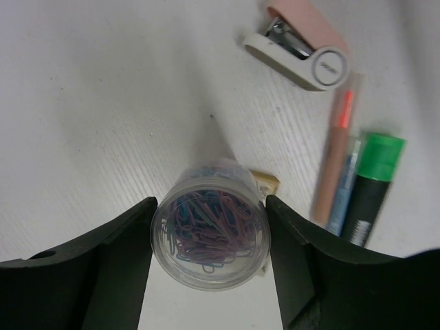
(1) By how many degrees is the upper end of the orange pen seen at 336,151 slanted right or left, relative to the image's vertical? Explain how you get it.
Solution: Ends: upper 352,72; lower 320,225
Result: Right by 12 deg
